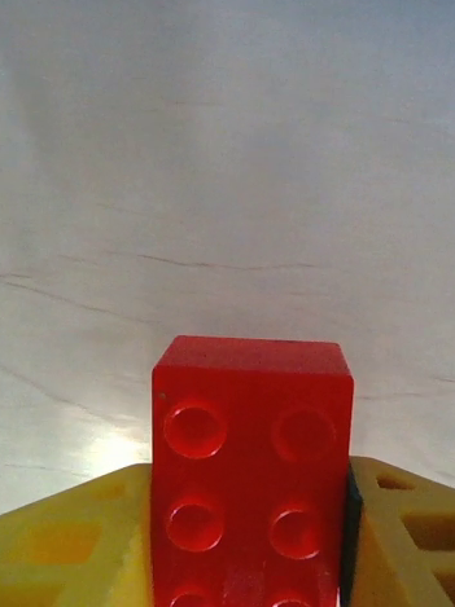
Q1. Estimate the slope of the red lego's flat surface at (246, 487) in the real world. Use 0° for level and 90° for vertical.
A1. 8 deg

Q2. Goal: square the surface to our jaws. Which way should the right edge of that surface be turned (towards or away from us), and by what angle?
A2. 0 deg

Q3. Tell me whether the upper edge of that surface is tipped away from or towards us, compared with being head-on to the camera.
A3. towards

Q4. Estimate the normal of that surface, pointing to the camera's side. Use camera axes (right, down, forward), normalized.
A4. (-0.03, 0.10, -0.99)

